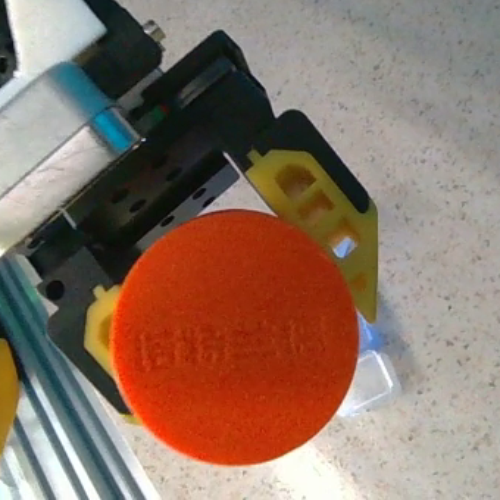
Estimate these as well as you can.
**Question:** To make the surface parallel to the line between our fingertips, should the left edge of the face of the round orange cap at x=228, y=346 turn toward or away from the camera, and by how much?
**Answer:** Turn it 2 degrees away from the camera

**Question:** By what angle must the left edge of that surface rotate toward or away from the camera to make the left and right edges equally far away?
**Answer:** Turn it 2 degrees toward the camera

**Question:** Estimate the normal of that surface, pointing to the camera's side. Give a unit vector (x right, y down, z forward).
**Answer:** x=0.00, y=0.03, z=-1.00

